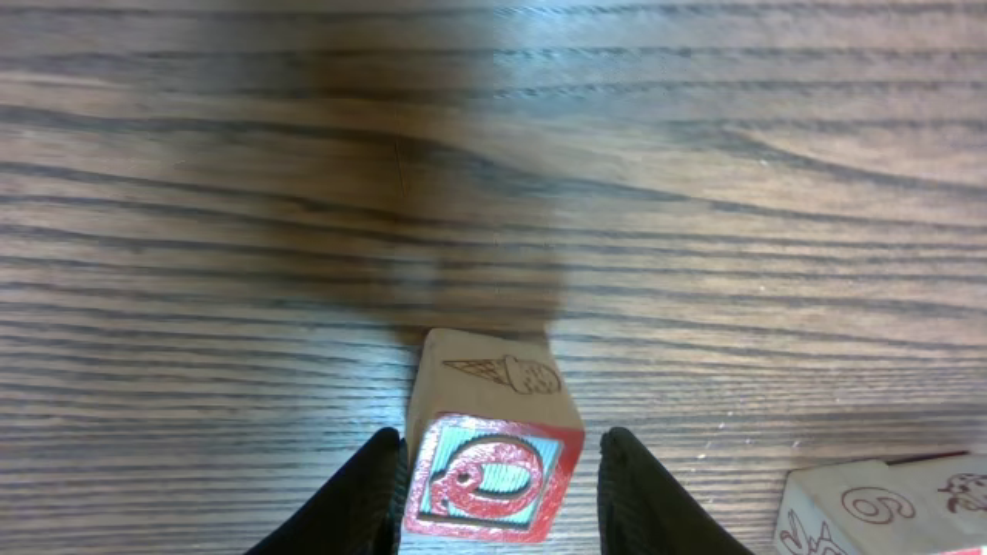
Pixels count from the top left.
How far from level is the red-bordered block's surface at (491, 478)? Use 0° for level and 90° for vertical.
6 degrees.
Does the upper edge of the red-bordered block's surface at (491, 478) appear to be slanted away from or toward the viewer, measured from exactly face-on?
Toward the viewer.
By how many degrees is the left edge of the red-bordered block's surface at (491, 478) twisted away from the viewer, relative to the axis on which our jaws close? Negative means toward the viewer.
-7
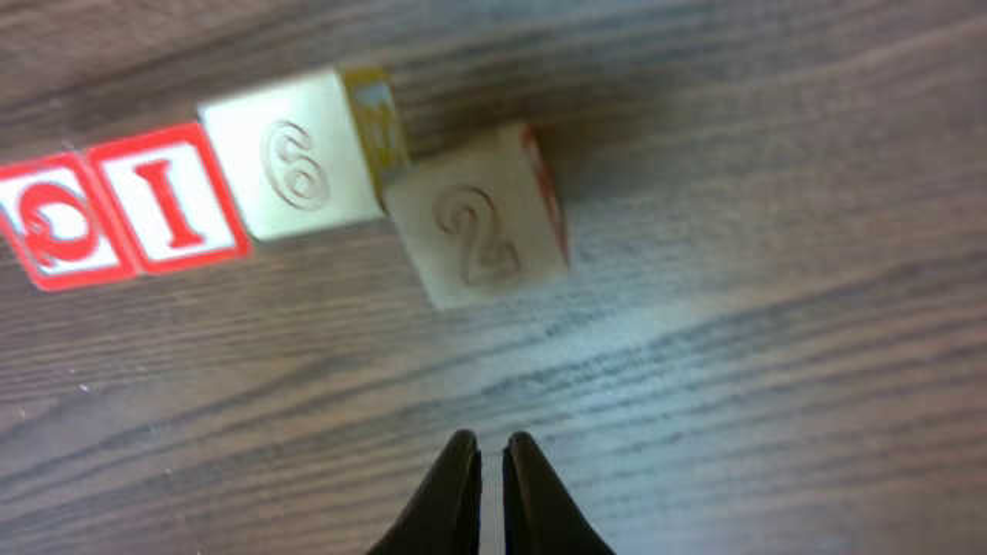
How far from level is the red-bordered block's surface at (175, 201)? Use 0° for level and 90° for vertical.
1 degree.
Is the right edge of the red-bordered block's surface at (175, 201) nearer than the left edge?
Yep.
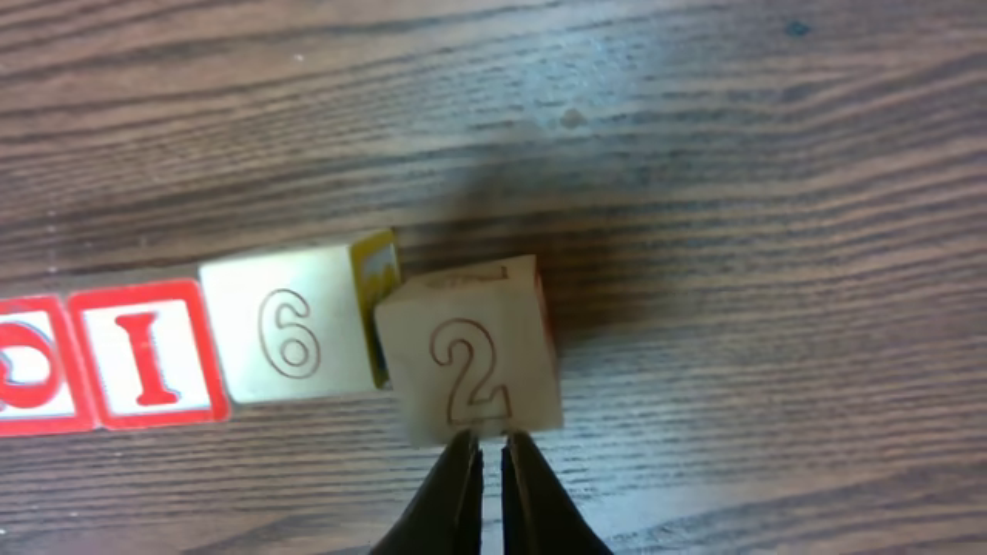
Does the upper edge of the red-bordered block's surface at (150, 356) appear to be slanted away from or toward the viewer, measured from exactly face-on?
Toward the viewer.
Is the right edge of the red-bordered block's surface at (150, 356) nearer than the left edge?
Yep.
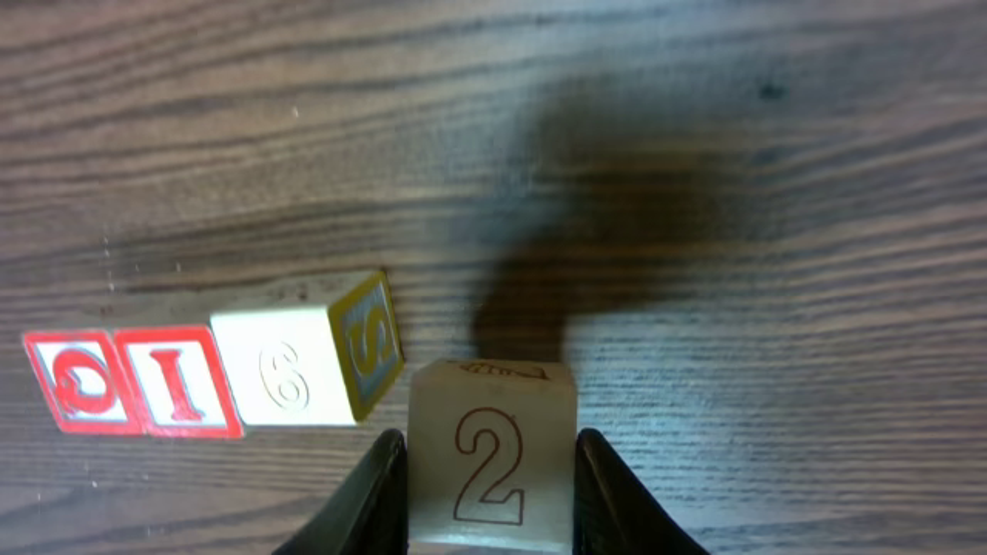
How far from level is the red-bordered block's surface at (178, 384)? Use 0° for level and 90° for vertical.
0 degrees.
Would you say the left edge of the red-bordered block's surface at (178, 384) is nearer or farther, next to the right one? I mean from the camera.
Farther.
